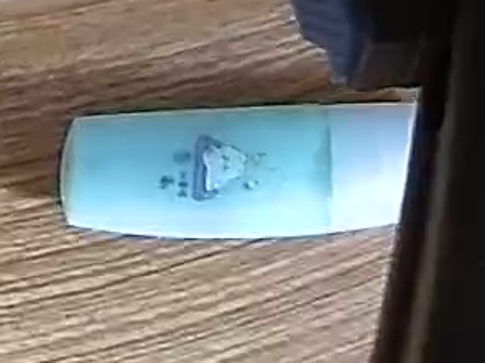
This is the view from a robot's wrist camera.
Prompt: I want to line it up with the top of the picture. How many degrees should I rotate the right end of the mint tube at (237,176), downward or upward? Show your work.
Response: Ends: right (416,168); left (59,169)
Result: 0°.

